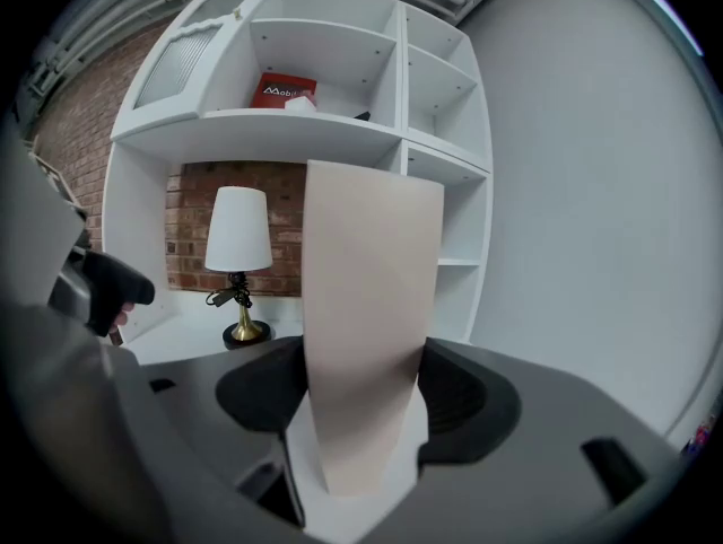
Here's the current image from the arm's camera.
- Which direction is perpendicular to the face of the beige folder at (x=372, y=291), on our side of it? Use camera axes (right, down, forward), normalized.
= x=0.24, y=0.21, z=-0.95
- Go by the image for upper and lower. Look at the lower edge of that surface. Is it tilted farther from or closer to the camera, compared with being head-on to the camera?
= Farther from the camera.
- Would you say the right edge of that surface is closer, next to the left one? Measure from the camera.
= No.
